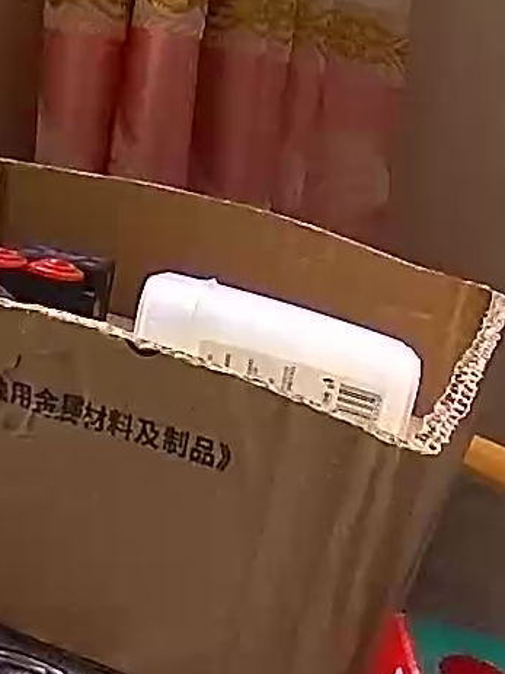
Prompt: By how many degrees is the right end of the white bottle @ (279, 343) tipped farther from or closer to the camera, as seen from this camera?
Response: Closer by 4°

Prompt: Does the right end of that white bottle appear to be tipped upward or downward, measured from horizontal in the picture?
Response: Down

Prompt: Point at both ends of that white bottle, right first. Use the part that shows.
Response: (416, 399) and (140, 295)

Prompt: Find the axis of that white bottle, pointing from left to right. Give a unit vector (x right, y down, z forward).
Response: (0.94, 0.32, -0.10)

